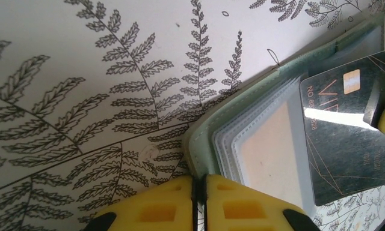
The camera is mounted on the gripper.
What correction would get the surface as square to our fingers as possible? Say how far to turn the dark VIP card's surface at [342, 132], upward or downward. turn it 4° downward
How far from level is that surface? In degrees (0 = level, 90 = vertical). 27°
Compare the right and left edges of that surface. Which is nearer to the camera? the left edge
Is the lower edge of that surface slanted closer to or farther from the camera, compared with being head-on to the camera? farther from the camera
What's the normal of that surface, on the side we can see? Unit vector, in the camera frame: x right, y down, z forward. x=0.15, y=0.43, z=-0.89
